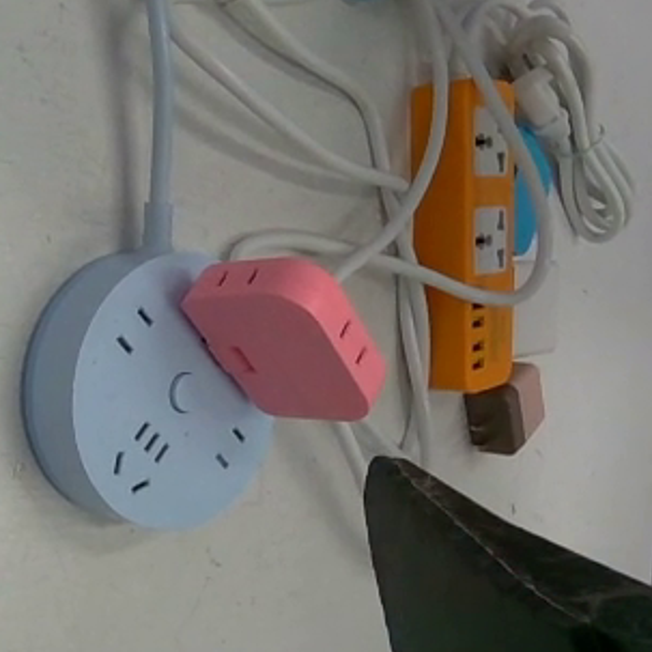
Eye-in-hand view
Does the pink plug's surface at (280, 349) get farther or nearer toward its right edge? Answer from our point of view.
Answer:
nearer
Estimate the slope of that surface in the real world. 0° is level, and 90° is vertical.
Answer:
85 deg
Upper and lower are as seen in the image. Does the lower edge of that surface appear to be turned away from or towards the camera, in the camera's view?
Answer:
away
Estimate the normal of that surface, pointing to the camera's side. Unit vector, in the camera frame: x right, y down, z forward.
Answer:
[-0.38, 0.72, -0.58]
